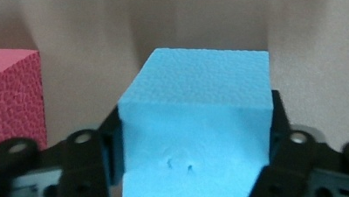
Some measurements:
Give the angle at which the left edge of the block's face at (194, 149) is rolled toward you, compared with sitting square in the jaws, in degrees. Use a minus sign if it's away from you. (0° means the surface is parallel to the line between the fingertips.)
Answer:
-3
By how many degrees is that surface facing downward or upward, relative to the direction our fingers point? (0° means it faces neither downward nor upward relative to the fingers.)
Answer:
down by 5 degrees
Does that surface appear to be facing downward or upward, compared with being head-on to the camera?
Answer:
down
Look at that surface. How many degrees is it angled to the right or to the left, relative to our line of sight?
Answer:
left by 9 degrees
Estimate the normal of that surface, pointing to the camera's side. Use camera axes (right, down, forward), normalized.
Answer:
[-0.18, 0.46, -0.87]
